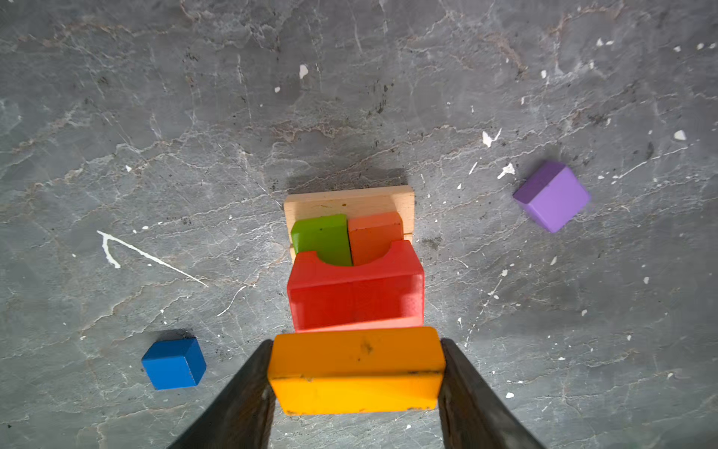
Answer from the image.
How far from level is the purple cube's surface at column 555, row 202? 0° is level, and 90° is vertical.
1°

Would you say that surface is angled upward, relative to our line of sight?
no

